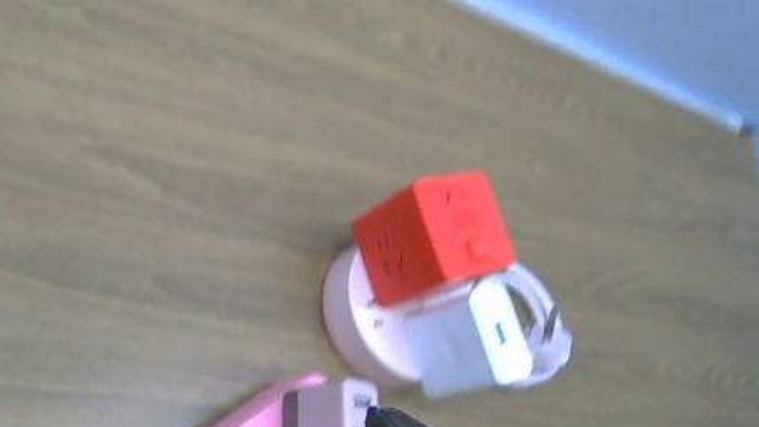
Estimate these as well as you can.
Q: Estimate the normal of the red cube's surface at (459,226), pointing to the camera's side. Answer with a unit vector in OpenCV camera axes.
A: x=0.60, y=-0.39, z=-0.70
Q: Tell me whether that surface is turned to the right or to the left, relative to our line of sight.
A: To the right
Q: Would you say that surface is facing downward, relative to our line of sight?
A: No
